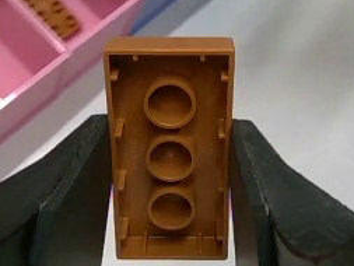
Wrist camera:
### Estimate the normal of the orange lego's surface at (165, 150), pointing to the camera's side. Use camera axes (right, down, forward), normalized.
[-0.04, 0.45, -0.89]

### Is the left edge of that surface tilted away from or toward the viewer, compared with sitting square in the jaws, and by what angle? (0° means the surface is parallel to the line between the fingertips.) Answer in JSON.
{"direction": "none", "degrees": 0}

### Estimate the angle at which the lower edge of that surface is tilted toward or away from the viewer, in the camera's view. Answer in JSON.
{"direction": "away", "degrees": 29}

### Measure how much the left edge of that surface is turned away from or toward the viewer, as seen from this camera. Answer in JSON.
{"direction": "away", "degrees": 3}

